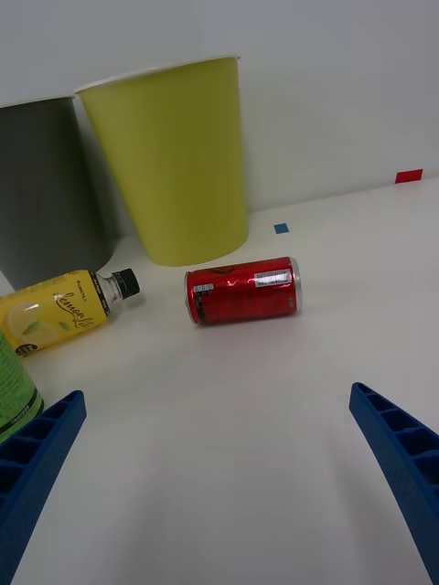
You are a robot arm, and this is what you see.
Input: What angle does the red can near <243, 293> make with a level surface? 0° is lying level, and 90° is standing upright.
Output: 1 deg.
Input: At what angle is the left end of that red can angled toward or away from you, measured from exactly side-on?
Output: 2 deg away from me.
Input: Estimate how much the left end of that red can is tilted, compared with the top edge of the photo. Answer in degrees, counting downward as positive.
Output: 8
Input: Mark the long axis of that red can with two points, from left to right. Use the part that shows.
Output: <186, 300> and <301, 285>
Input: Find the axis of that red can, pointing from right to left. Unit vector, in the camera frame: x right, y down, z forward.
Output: [-0.99, 0.13, 0.10]
